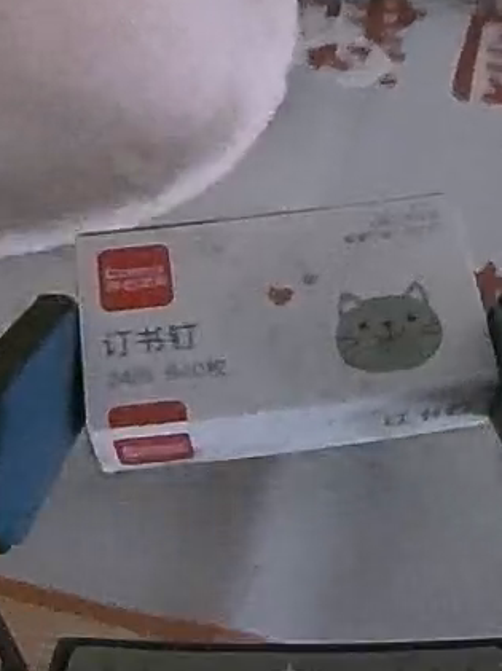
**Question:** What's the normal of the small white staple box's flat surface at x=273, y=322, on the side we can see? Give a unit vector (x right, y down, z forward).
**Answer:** x=-0.03, y=-0.54, z=-0.84

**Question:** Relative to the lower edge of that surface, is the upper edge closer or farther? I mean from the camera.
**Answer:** farther

